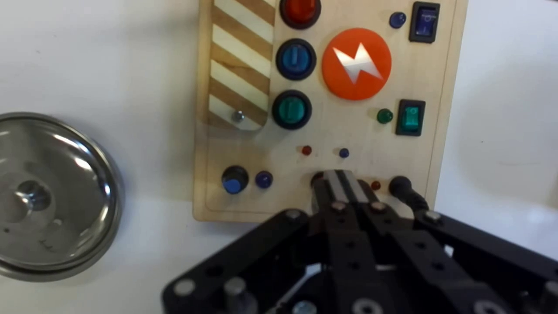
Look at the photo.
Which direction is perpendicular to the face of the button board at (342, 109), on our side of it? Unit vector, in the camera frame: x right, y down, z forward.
x=0.09, y=0.23, z=-0.97
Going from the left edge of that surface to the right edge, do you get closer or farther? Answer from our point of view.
farther
